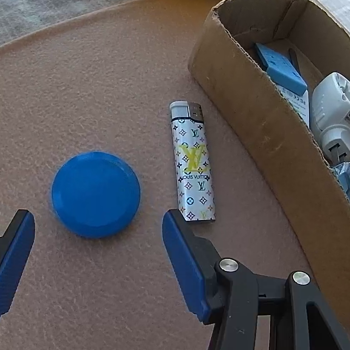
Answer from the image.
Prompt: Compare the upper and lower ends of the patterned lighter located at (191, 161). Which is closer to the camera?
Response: lower

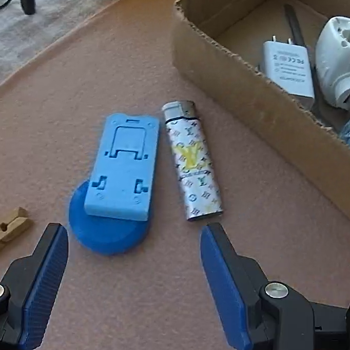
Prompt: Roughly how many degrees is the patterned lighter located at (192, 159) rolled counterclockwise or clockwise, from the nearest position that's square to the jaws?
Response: 12 deg CCW

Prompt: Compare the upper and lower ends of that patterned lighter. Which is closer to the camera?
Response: lower

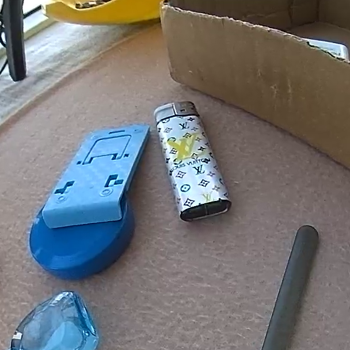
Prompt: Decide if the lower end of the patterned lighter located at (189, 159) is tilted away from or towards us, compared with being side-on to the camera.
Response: towards

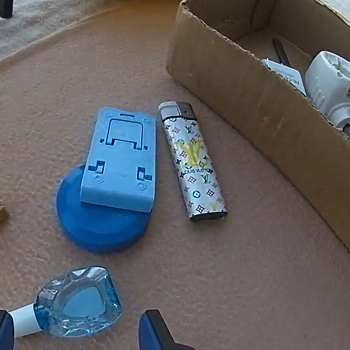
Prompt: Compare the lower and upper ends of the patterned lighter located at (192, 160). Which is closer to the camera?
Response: lower

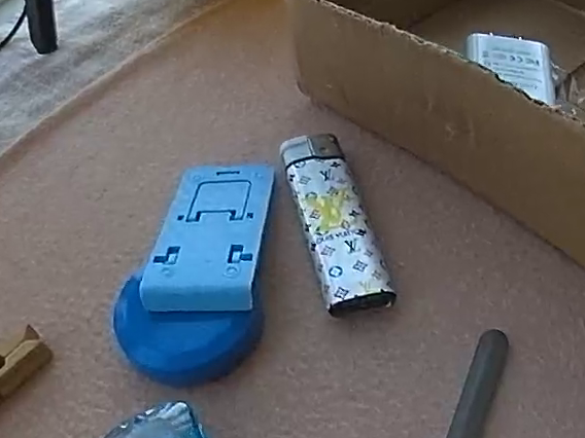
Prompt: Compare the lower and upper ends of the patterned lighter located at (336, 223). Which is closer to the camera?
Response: lower

